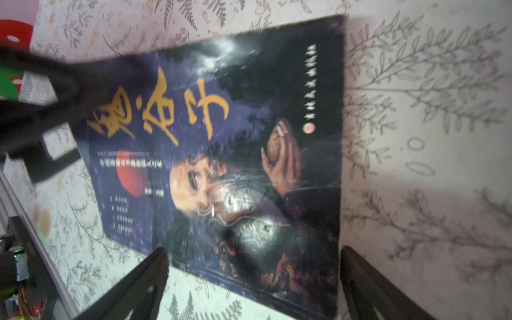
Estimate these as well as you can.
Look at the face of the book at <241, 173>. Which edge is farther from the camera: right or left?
Left.

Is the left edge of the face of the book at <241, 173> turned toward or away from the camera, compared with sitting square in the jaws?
Away.

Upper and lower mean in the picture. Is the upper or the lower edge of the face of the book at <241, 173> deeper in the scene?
Lower.

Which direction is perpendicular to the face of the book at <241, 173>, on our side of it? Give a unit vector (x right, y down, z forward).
x=-0.36, y=0.08, z=-0.93

